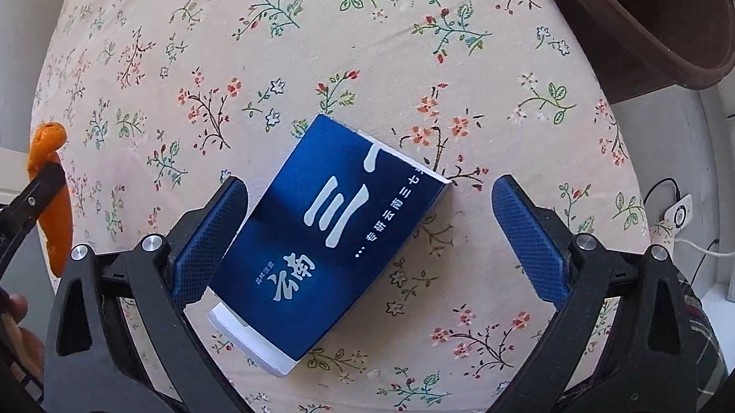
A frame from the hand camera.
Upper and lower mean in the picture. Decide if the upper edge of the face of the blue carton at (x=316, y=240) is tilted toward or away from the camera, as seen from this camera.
Toward
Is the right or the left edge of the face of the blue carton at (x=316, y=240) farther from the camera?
Left
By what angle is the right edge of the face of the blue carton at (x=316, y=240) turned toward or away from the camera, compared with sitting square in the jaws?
Toward by 8 degrees
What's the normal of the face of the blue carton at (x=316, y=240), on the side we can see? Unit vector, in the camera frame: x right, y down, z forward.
x=-0.14, y=0.11, z=-0.98
